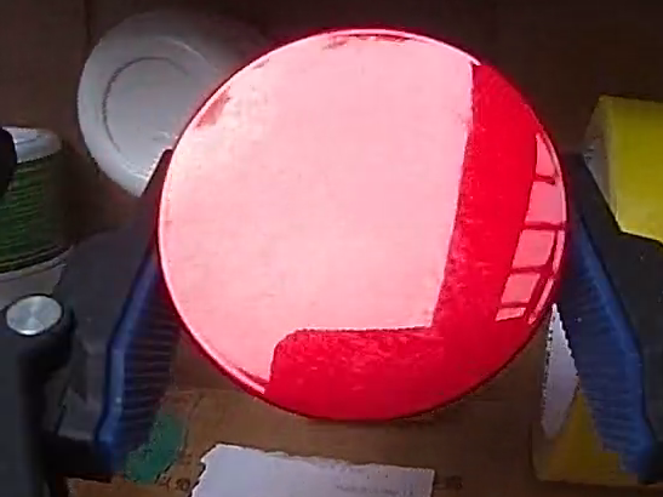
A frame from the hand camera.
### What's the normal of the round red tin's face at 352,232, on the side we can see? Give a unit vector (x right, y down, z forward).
[-0.12, -0.13, -0.98]

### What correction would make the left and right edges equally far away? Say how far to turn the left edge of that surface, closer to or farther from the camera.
Turn it 5 degrees closer to the camera.

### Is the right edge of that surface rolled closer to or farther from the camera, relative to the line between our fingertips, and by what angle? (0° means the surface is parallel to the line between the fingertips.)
4 degrees closer.

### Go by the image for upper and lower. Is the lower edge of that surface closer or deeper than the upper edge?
Closer.

